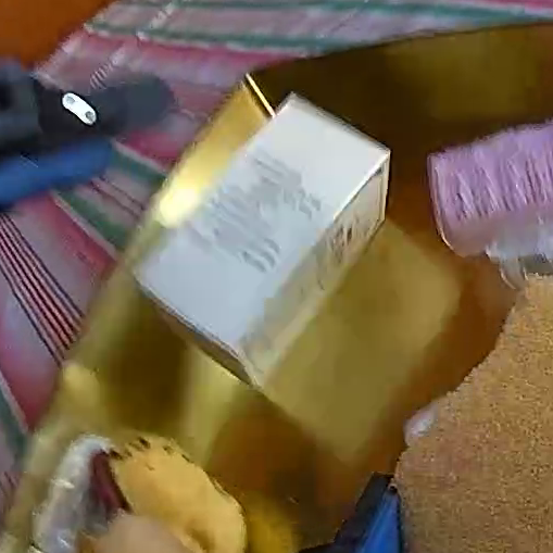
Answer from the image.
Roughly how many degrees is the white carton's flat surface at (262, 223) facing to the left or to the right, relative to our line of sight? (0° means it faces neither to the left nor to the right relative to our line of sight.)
Left by 18°
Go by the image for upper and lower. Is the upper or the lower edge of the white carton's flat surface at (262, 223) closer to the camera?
Lower
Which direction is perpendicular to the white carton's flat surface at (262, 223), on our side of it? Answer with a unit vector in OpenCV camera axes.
x=-0.26, y=-0.38, z=-0.89
